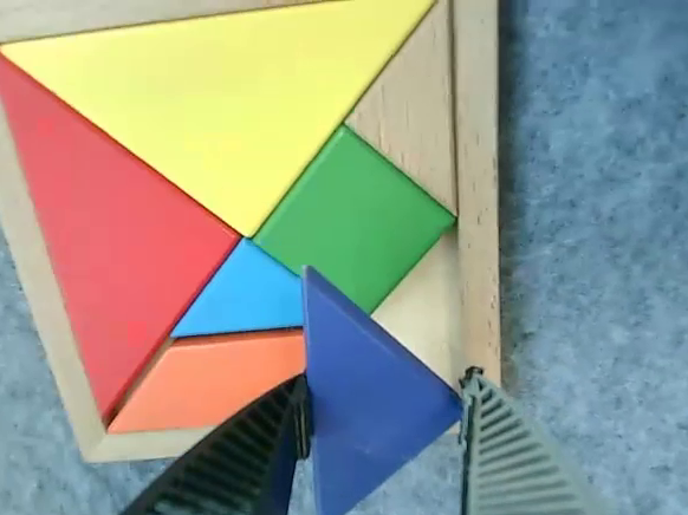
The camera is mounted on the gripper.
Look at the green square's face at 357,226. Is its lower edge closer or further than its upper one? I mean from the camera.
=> Further
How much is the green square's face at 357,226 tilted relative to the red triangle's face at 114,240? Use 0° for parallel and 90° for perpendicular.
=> 2°
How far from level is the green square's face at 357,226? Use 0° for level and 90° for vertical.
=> 2°
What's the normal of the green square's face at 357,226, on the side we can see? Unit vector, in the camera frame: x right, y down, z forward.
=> [-0.02, 0.39, -0.92]
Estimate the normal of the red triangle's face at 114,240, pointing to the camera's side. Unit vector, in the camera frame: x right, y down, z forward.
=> [-0.06, 0.38, -0.92]
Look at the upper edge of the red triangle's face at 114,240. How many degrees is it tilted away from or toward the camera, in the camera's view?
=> 23° toward
